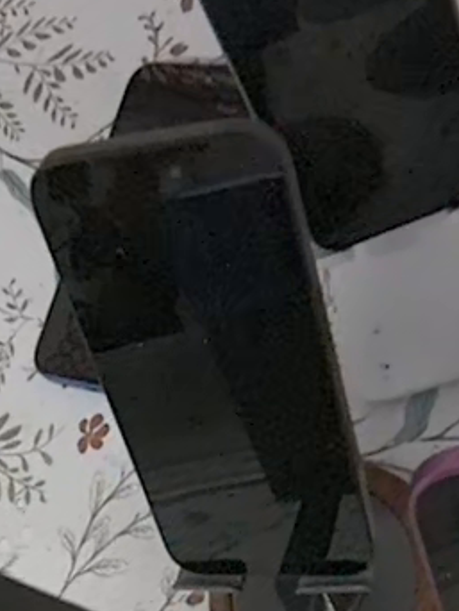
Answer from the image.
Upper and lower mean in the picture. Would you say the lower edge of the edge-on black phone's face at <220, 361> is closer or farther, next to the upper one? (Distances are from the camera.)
Farther
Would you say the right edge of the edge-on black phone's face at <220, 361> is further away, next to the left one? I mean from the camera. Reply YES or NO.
NO
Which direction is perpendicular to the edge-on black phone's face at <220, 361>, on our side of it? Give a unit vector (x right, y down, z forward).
(-0.17, 0.60, -0.78)
